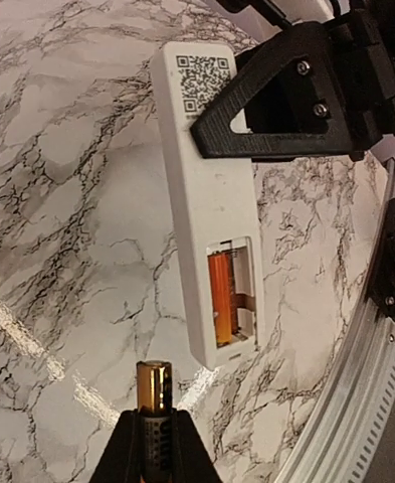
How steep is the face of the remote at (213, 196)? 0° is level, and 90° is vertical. 28°
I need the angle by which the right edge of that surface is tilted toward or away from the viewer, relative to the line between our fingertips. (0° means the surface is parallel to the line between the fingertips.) Away by 19°
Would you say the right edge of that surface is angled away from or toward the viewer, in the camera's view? Away
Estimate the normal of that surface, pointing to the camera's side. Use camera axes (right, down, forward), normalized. (0.44, 0.13, -0.89)
